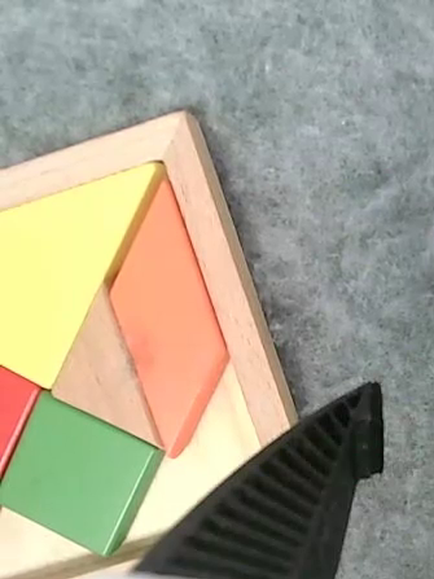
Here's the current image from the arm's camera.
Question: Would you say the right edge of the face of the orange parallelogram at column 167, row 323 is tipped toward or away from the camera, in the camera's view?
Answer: toward the camera

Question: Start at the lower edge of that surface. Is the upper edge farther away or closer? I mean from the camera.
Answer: closer

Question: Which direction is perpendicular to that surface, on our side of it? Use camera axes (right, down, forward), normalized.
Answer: [-0.34, 0.09, -0.94]

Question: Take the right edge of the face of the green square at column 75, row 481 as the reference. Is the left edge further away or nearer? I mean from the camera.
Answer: further away

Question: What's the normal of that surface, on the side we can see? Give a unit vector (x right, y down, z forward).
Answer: [-0.34, 0.07, -0.94]

